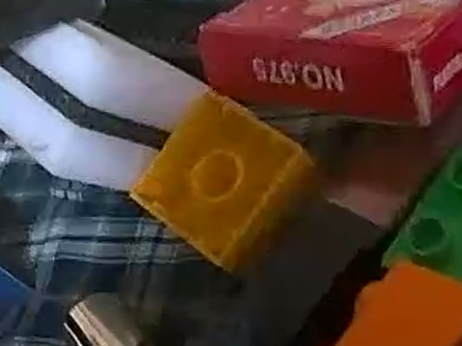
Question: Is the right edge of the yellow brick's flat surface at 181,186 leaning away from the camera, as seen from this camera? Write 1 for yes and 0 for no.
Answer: 0

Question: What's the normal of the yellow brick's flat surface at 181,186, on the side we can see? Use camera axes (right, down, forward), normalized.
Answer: [-0.32, -0.22, -0.92]

